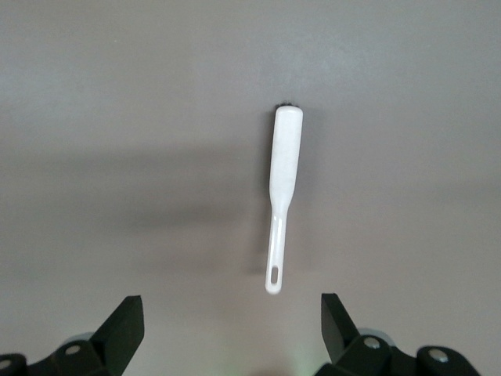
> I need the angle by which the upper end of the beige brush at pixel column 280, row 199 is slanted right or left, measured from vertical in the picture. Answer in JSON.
{"direction": "right", "degrees": 5}
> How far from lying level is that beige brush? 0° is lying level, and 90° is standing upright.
3°
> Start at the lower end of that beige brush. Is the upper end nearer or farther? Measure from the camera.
nearer
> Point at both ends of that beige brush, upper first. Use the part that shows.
column 289, row 105 and column 272, row 294
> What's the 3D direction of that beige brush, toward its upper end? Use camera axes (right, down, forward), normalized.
[0.06, -0.97, -0.23]
